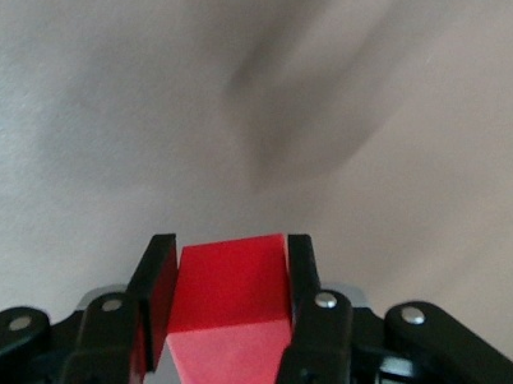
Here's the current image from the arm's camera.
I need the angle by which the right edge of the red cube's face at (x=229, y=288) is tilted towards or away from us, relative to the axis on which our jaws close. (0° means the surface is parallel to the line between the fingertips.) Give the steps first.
Normal (right, down, forward): (-0.14, -0.79, -0.60)
Line between the fingertips: (1.00, -0.01, -0.01)
Result: 7° towards.

